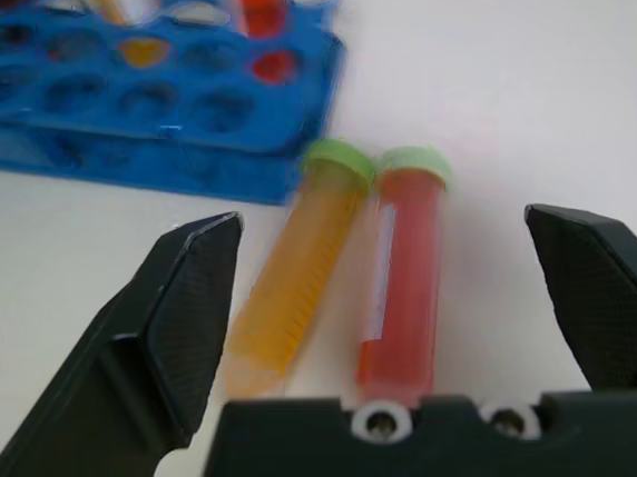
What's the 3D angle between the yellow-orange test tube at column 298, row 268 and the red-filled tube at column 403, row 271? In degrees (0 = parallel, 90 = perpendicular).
13°
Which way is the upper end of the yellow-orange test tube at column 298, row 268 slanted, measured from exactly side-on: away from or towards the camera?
away
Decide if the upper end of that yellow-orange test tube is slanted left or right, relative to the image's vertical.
right
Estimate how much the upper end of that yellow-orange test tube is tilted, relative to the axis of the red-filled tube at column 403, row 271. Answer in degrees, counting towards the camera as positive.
5
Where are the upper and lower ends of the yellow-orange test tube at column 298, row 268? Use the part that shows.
column 353, row 146 and column 239, row 401
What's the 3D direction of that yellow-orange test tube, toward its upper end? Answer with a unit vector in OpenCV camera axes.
[0.37, -0.84, 0.40]
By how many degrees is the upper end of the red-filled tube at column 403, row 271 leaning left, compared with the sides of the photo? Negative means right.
-4
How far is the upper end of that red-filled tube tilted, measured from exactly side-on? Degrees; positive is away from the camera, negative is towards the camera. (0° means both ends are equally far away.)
28
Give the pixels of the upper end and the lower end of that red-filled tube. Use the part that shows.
column 411, row 148 and column 395, row 403
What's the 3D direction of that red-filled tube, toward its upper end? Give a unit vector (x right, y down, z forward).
[0.16, -0.87, 0.47]
